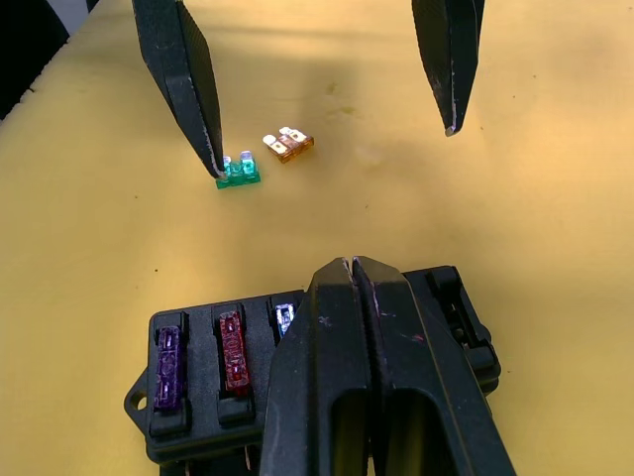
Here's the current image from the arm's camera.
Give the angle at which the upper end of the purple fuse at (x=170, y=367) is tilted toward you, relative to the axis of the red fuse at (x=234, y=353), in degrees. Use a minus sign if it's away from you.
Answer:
-1
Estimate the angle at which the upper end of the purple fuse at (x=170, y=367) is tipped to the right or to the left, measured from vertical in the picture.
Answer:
right by 1 degree
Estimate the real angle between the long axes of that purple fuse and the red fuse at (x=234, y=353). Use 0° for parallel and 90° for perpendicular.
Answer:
2 degrees
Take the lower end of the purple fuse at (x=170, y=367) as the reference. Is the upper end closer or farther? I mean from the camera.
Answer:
farther
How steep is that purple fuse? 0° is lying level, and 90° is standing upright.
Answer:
7 degrees
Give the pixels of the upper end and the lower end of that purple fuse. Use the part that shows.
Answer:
(x=170, y=327) and (x=169, y=410)
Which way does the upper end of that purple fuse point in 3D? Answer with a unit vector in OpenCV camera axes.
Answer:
(-0.22, -0.75, 0.62)
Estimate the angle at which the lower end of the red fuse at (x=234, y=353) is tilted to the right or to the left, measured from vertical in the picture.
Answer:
right by 8 degrees
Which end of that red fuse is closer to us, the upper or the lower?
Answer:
lower
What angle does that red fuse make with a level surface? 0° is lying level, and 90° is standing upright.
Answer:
6 degrees
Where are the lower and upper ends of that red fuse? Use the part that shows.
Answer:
(x=240, y=396) and (x=228, y=312)
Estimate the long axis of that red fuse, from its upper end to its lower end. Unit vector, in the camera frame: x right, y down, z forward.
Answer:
(0.25, 0.76, -0.60)
